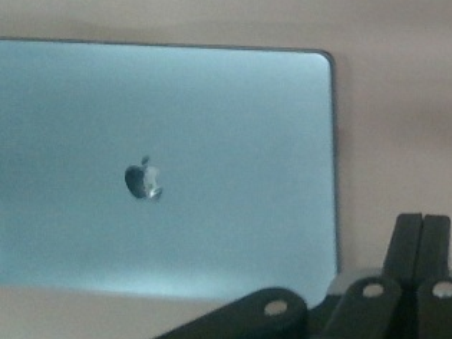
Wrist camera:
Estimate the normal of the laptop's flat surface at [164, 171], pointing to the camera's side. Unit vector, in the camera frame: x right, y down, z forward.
[-0.43, 0.39, -0.81]

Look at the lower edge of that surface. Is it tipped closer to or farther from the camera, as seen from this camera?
farther from the camera

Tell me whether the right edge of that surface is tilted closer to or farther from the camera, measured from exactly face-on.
closer to the camera

